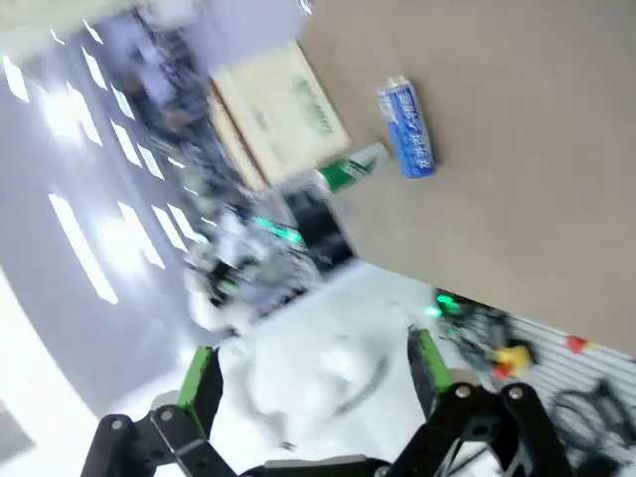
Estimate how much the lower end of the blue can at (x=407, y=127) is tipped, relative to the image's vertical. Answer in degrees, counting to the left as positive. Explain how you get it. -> Ends: lower (x=421, y=178); upper (x=391, y=77)
Result: -17
